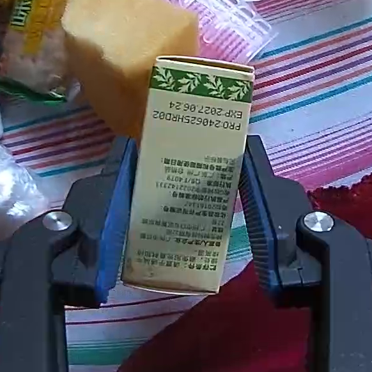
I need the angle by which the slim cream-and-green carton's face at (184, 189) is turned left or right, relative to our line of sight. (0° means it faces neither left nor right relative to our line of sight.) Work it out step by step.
Normal (right, down, forward): [-0.10, 0.10, -0.99]
Result: 6 degrees left
